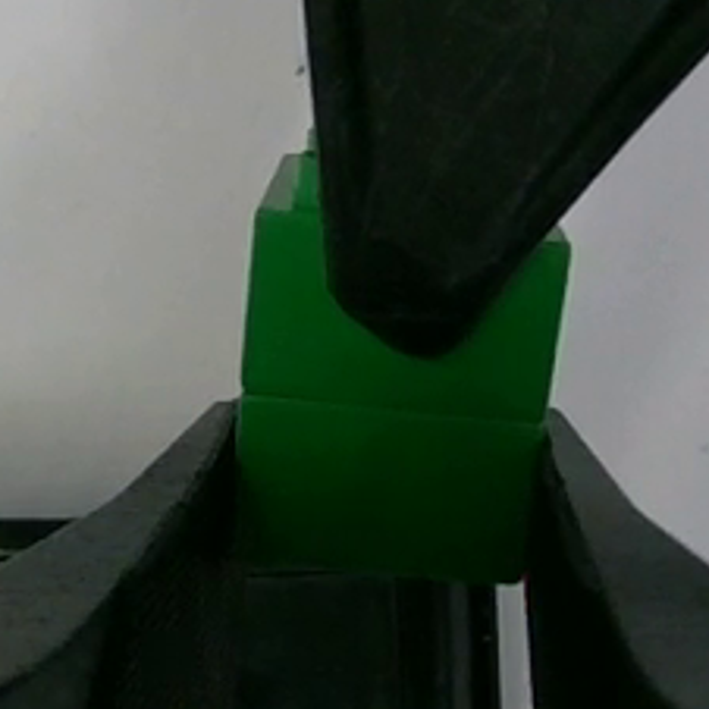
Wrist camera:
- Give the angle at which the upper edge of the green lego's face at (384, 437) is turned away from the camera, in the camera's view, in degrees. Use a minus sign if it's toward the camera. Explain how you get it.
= Normal (right, down, forward): [-0.09, 0.28, -0.96]
Result: -20
